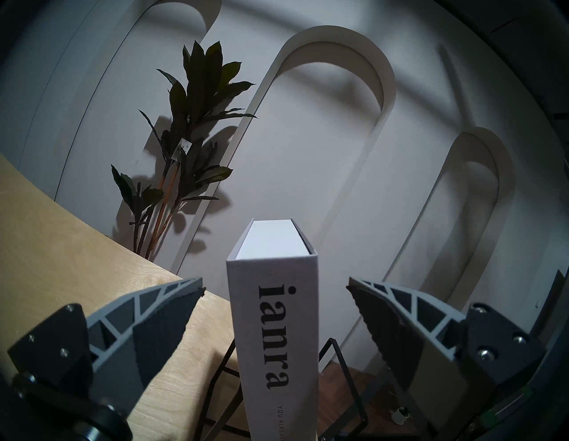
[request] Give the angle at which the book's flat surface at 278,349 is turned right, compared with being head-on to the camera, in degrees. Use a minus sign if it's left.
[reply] 2
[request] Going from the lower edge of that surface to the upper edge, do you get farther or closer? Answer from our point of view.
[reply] closer
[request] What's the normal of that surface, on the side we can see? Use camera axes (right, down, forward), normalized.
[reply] x=0.05, y=0.15, z=-0.99
